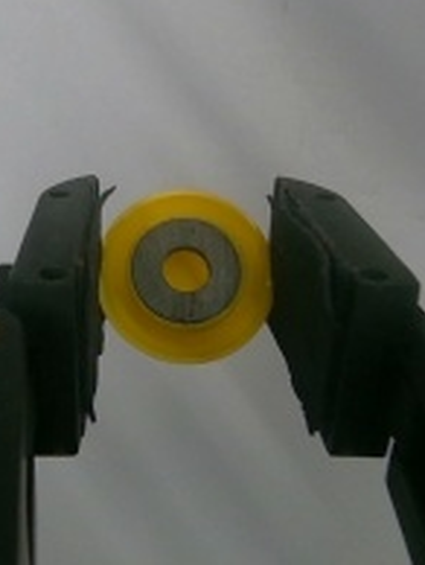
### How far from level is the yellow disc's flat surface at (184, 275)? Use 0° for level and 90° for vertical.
5 degrees

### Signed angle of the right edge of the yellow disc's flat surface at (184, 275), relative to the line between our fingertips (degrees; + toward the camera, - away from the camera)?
1

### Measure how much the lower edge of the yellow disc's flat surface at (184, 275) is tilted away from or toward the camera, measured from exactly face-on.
1 degree away

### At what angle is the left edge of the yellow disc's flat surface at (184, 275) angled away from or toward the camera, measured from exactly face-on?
4 degrees toward

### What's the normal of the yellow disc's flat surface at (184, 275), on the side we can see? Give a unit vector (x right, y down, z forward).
[0.12, 0.02, -0.99]

